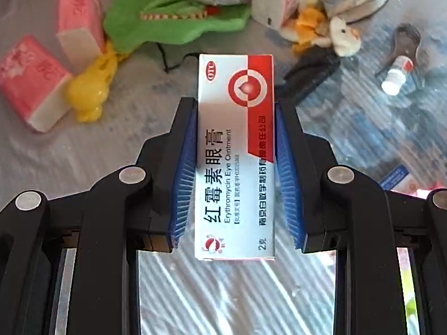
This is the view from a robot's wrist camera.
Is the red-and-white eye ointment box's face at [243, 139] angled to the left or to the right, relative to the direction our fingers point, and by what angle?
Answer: 0°.
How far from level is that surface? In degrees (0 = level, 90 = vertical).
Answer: 17°.
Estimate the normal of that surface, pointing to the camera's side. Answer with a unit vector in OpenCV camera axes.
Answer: [-0.02, -0.02, -1.00]
